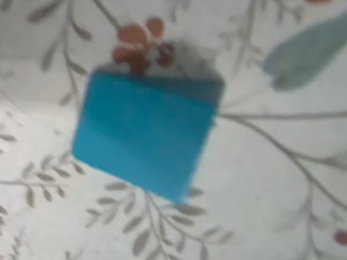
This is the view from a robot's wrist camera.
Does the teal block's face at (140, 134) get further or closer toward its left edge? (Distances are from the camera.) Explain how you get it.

Normal (right, down, forward): x=-0.14, y=0.29, z=-0.95
Result: Further.

